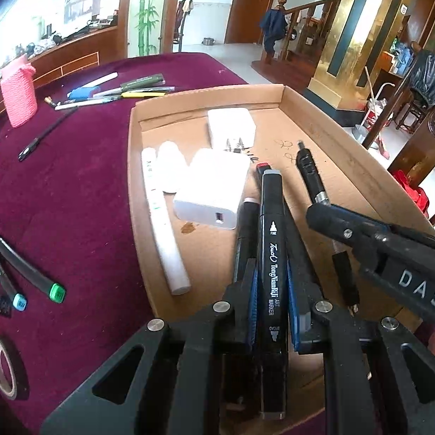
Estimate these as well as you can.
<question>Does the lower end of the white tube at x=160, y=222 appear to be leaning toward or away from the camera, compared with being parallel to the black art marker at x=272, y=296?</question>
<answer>Toward</answer>
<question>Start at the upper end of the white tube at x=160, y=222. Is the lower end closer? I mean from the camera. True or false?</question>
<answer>True</answer>
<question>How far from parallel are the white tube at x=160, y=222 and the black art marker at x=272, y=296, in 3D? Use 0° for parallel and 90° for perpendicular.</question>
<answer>27°</answer>
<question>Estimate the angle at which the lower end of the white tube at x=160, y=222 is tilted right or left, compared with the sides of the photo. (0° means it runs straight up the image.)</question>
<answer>14° right</answer>
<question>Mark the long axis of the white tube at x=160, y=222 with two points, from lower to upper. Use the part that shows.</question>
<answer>x=182, y=294 and x=147, y=148</answer>
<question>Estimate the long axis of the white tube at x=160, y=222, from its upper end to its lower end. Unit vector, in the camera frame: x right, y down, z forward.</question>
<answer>(0.34, 0.79, -0.50)</answer>
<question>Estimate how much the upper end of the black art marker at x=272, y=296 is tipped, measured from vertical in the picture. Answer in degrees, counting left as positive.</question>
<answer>1</answer>
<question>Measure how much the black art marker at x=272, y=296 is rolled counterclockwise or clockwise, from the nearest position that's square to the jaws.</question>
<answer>1° counterclockwise</answer>
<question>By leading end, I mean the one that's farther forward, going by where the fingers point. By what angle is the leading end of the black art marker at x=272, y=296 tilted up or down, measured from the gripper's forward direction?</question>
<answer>49° up</answer>
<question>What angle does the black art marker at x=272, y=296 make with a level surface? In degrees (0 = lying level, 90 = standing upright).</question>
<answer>11°</answer>
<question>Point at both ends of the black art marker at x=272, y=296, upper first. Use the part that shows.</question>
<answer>x=270, y=169 and x=274, y=419</answer>
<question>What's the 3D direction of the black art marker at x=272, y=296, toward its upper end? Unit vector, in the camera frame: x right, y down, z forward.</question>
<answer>(0.08, -0.92, 0.38)</answer>
